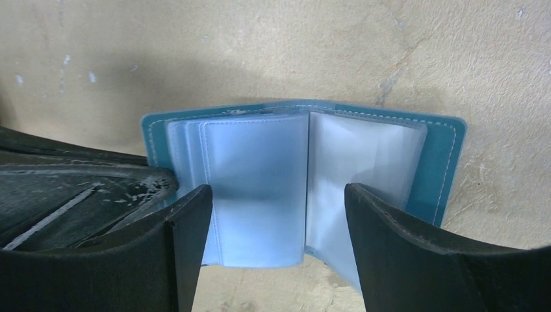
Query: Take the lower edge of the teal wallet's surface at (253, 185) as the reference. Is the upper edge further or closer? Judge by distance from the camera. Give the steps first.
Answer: Normal (right, down, forward): (0.05, 0.36, -0.93)
Result: Closer
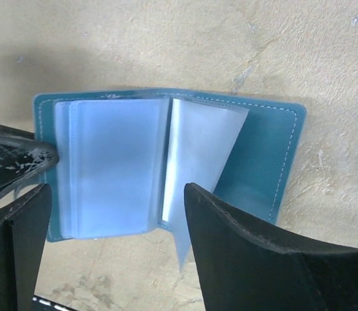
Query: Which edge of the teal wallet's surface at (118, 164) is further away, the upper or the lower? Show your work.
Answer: Normal (right, down, forward): (0.39, 0.38, -0.84)
Result: The lower edge
